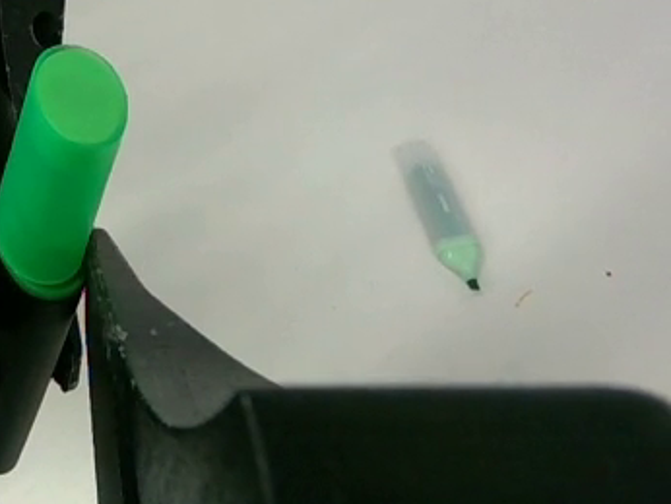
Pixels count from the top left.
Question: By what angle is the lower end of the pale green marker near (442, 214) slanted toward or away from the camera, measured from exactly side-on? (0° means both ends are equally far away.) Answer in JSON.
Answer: {"direction": "toward", "degrees": 35}

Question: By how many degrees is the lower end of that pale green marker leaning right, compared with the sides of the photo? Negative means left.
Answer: 25

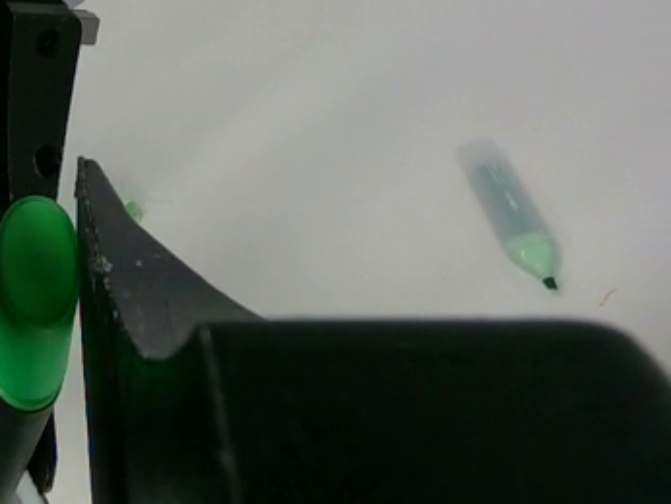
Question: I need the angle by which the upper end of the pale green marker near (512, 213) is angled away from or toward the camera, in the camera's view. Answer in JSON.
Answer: {"direction": "away", "degrees": 37}

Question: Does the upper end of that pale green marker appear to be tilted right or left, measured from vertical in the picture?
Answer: Left.

